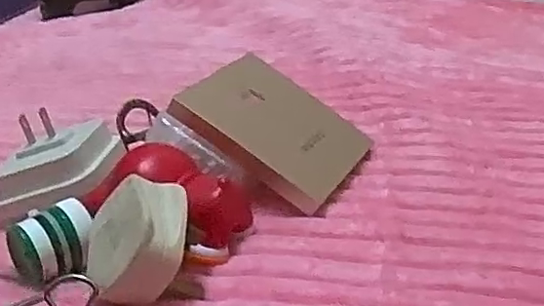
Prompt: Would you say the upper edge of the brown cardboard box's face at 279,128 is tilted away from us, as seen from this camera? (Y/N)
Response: Y

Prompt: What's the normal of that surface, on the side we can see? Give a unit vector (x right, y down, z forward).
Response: x=0.43, y=-0.72, z=-0.54

